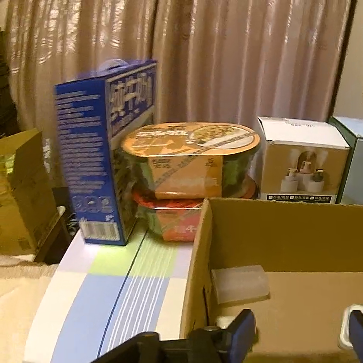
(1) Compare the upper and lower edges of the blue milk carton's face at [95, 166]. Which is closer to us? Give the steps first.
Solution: Normal (right, down, forward): [-0.18, 0.47, -0.86]
Result: upper
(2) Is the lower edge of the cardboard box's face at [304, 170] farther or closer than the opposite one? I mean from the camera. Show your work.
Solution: Normal (right, down, forward): [-0.12, 0.47, -0.87]
Result: farther
